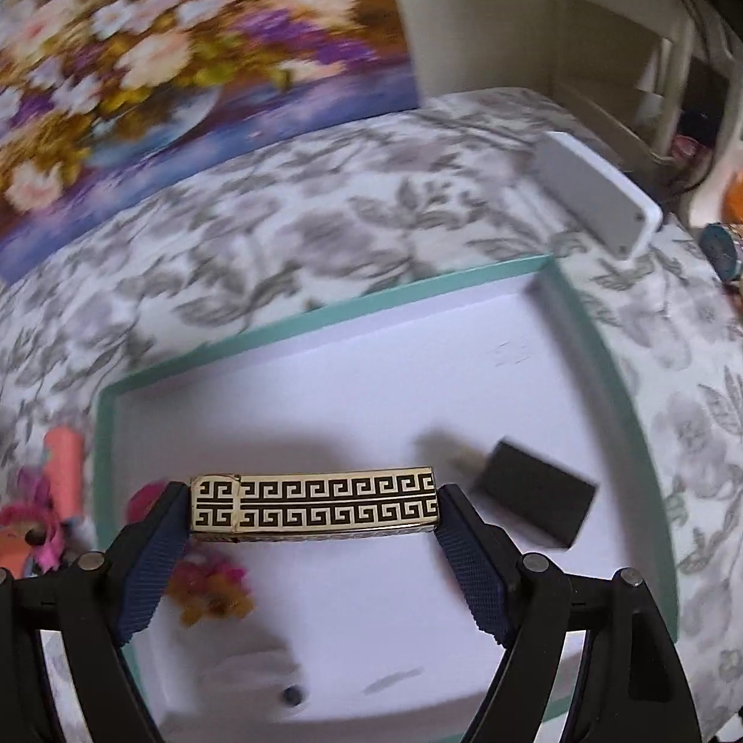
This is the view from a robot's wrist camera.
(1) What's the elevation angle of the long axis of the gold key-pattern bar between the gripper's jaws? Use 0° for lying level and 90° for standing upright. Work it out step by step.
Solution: Ends: right (x=439, y=496); left (x=188, y=510)
Axis, left to right (right, down, forward): [0.98, -0.05, 0.18]
Up: [-0.10, -0.42, -0.90]
Result: 14 deg
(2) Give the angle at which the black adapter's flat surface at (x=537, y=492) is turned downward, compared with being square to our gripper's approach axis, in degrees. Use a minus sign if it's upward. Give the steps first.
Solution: Normal (right, down, forward): [-0.19, -0.43, -0.88]
Fingers: [-0.17, -0.22, 0.96]
Result: -39
